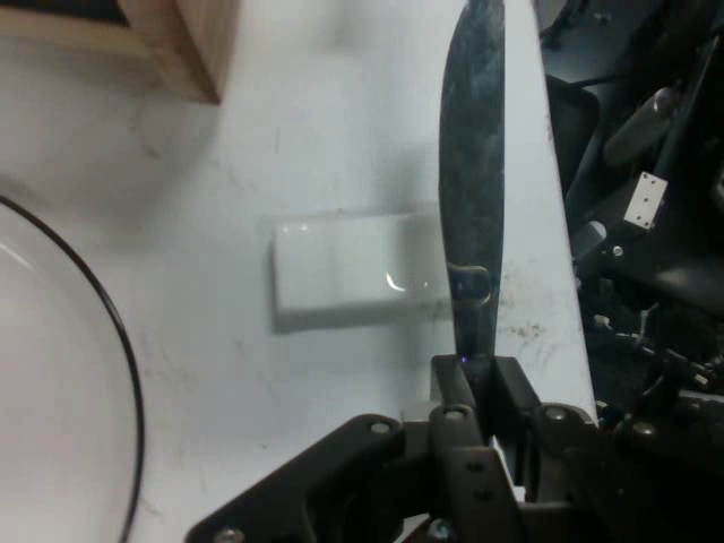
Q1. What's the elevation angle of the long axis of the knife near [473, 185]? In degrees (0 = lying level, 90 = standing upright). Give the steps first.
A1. Ends: upper [470, 0]; lower [476, 357]
Axis, lower to upper (right, down, forward): [-0.04, -0.99, -0.12]
Up: [0.02, -0.16, -0.99]
Result: 16°

